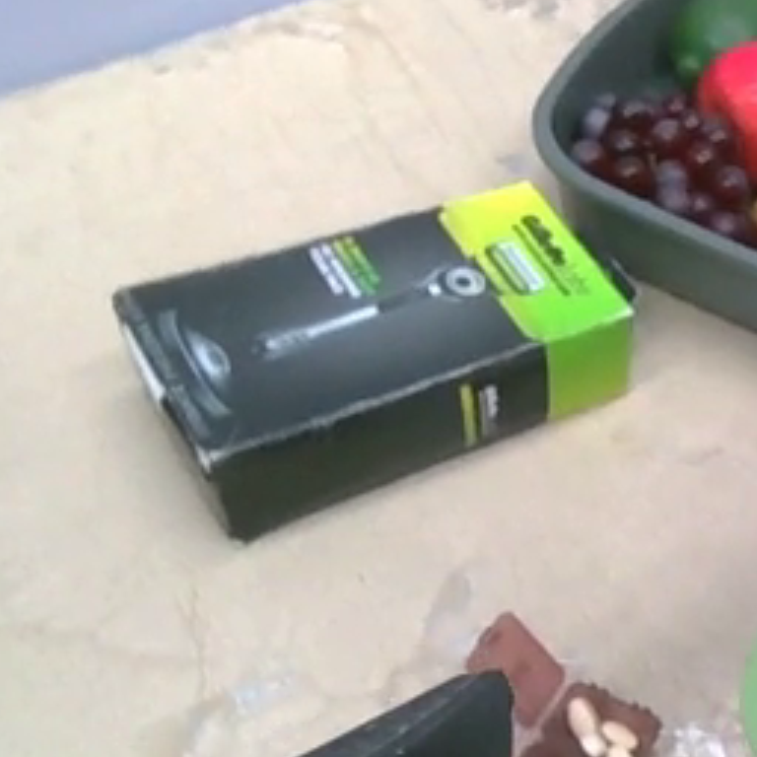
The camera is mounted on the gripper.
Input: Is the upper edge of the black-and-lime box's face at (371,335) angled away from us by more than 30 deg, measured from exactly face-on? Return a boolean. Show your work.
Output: Normal (right, down, forward): x=-0.10, y=-0.66, z=-0.74
Result: true
